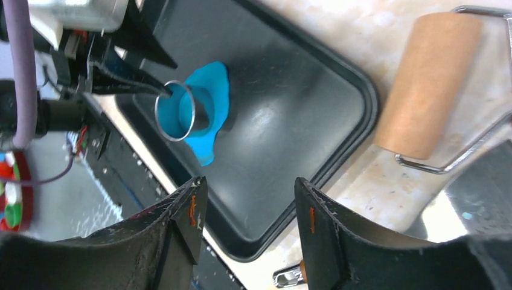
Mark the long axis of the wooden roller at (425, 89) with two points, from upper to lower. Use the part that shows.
(456, 13) and (399, 153)

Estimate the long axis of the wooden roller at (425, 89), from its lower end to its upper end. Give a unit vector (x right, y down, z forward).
[0.25, -0.94, -0.24]

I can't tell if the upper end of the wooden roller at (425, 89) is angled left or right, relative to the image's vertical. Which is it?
Right.

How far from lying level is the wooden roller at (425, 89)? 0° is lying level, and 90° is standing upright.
1 degree.

